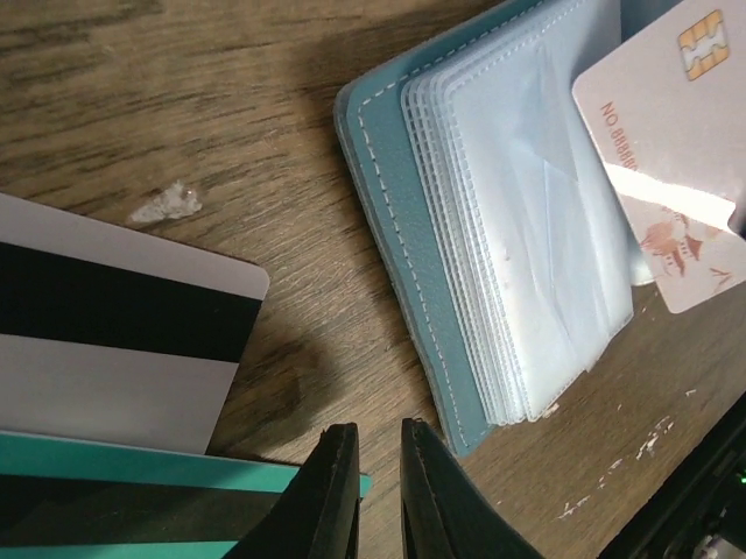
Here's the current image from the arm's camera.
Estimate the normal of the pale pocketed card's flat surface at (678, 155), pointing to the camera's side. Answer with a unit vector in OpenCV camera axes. (0.05, 0.58, -0.82)
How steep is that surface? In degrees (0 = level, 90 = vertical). 34 degrees
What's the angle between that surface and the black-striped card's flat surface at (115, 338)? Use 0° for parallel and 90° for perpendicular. 34 degrees
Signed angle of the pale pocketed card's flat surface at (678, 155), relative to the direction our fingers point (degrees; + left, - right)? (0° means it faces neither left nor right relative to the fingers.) -3
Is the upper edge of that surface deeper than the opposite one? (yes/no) no
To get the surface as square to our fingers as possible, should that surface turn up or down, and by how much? turn it 11 degrees up
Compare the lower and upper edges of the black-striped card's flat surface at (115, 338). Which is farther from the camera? the lower edge
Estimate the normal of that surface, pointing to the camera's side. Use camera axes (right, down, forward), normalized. (0.56, 0.31, -0.77)
